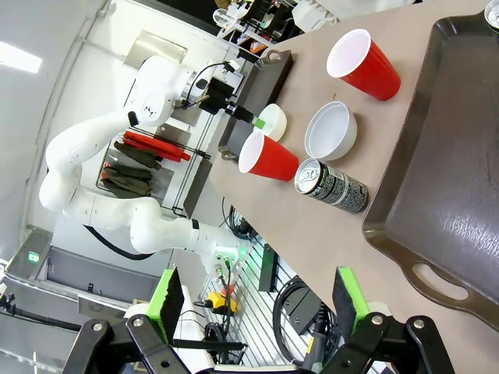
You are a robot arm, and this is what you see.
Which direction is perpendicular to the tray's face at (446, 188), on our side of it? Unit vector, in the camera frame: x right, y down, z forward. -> x=-0.84, y=-0.30, z=-0.44
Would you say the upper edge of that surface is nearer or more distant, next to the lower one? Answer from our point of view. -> more distant
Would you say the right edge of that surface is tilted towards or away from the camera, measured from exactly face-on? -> towards the camera
